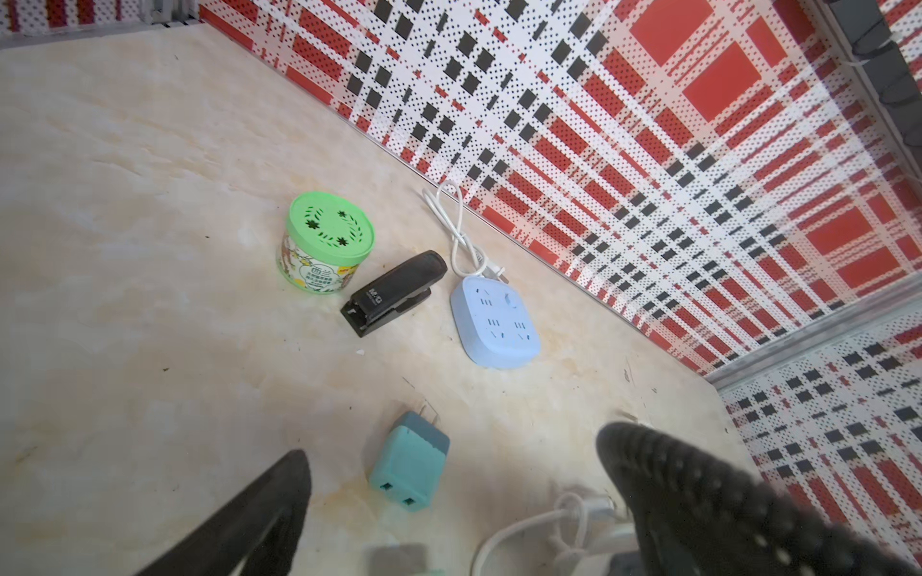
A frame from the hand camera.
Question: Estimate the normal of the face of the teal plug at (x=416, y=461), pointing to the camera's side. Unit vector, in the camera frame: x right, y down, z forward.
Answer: x=0.53, y=-0.54, z=-0.65

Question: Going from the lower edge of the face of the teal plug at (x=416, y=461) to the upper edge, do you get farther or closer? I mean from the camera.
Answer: farther

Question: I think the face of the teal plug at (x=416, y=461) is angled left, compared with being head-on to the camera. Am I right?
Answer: no

